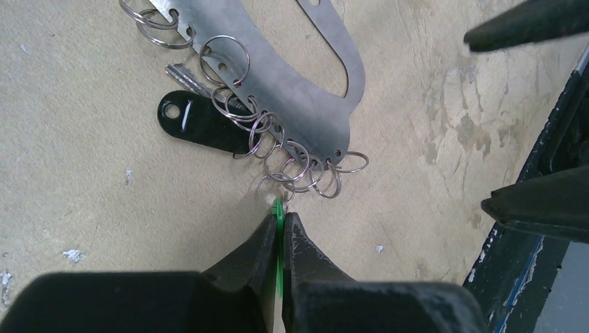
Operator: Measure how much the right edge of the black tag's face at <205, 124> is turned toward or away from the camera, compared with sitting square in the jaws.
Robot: 30° away from the camera
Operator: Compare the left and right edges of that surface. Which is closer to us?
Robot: the left edge
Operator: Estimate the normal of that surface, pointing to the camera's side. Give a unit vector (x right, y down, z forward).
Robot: [0.49, 0.00, -0.87]
